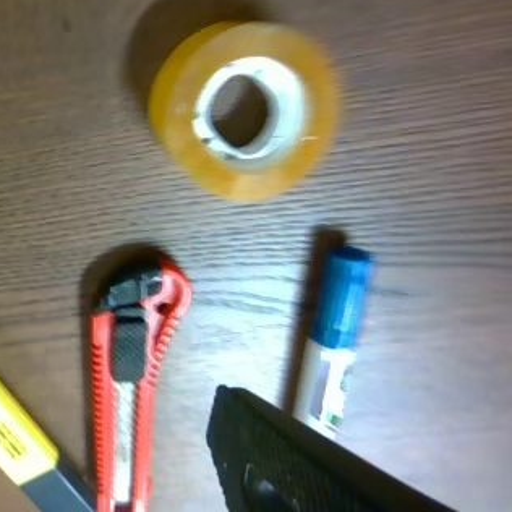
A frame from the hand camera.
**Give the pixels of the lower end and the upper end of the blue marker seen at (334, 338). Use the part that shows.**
(310, 430) and (356, 247)

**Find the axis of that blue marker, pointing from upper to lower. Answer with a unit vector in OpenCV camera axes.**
[-0.14, 0.89, 0.43]

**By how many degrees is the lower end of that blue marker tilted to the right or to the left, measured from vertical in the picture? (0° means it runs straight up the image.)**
Left by 14 deg.

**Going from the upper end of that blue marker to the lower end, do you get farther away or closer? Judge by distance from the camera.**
Farther away.

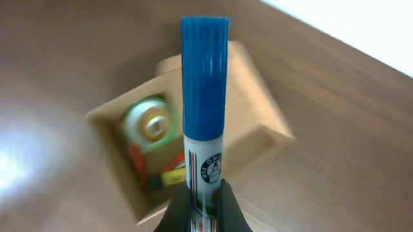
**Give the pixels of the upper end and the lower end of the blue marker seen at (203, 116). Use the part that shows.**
(204, 17) and (202, 216)

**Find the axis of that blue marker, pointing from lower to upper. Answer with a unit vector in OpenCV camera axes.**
[0.01, -0.95, -0.31]

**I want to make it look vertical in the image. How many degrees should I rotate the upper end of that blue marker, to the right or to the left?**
0 deg.

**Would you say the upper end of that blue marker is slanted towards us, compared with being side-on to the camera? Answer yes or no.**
Yes.

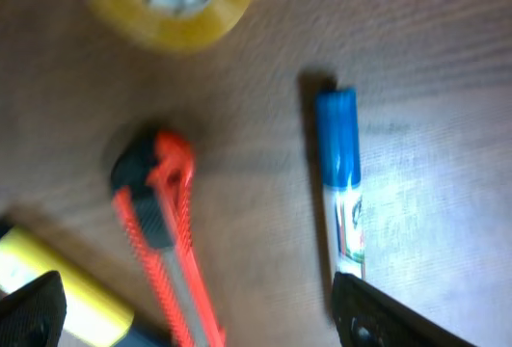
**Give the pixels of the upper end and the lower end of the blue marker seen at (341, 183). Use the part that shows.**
(334, 90) and (347, 278)

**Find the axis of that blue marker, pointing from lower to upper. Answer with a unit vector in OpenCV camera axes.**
[-0.17, -0.89, -0.43]

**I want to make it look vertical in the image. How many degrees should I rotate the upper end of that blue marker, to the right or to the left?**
Turn it right by 4 deg.

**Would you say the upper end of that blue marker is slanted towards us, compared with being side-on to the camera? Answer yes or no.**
Yes.

